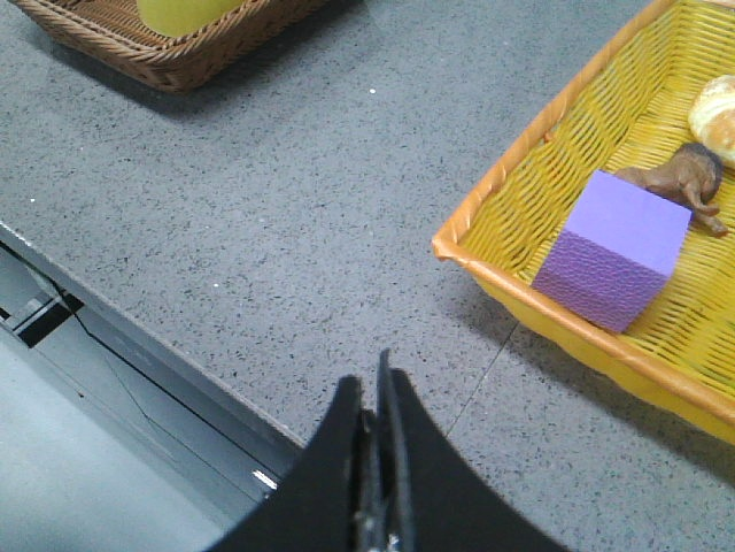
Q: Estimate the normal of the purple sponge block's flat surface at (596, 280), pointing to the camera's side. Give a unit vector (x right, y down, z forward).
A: (-0.51, 0.62, -0.60)
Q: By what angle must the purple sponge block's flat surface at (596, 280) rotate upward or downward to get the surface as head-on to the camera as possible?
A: turn it 40 degrees up
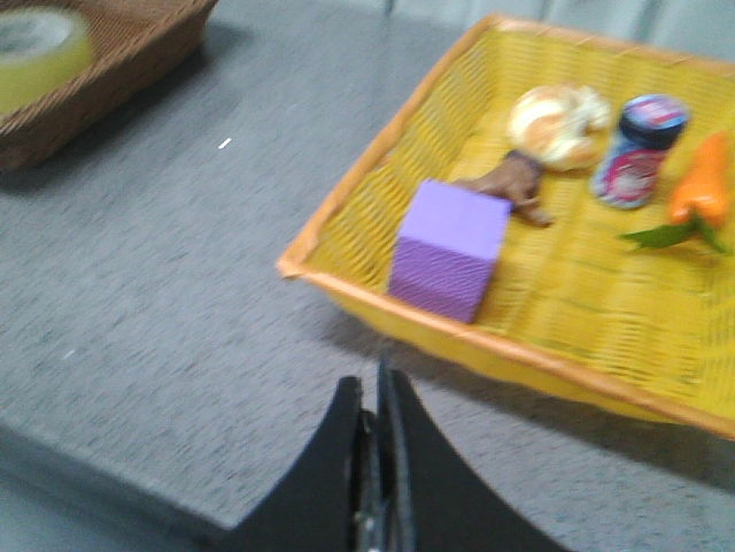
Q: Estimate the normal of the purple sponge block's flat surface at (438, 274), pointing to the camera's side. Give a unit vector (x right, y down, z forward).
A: (-0.32, 0.62, -0.72)
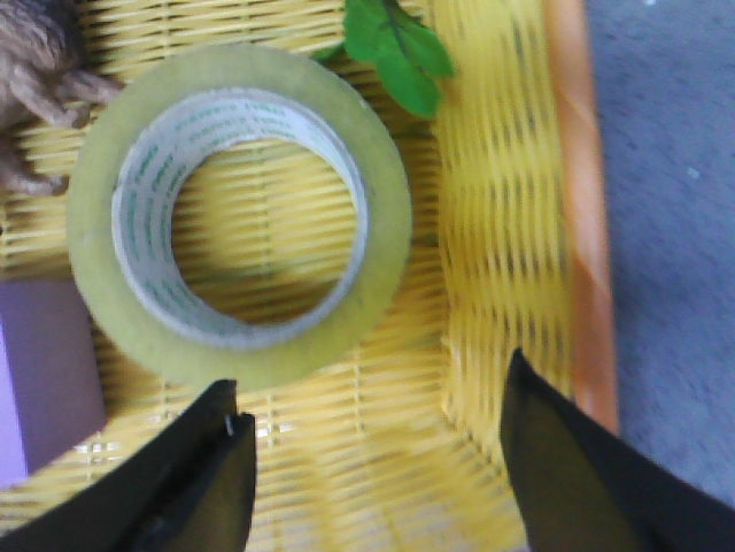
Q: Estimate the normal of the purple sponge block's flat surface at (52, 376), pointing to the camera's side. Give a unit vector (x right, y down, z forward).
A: (0.98, -0.20, 0.04)
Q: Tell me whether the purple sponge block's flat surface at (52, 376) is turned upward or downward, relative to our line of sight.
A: up
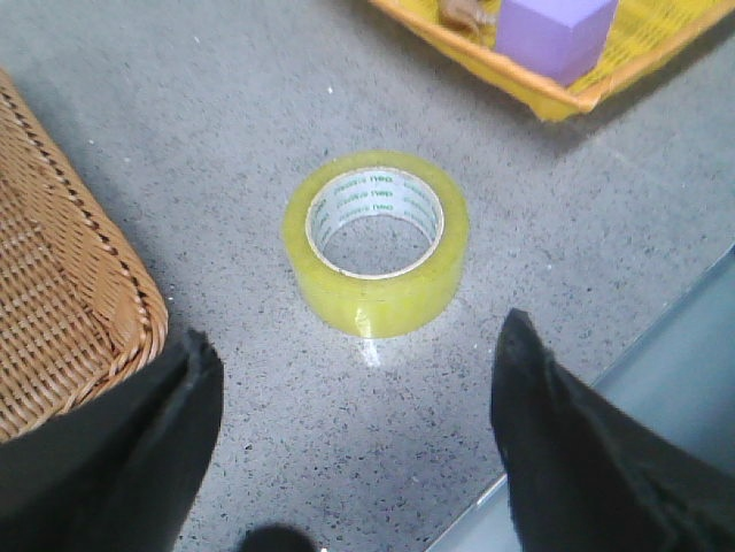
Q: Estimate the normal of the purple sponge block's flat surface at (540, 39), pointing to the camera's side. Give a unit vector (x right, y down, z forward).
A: (-0.72, 0.59, -0.36)
